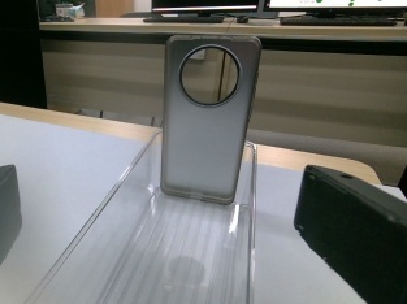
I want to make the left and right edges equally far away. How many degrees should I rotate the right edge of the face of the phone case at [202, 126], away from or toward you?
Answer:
turn it 5° away from me
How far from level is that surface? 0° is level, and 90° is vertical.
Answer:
85°
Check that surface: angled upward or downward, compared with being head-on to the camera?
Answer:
downward
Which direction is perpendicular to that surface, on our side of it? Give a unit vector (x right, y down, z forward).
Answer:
x=-0.08, y=0.43, z=-0.90
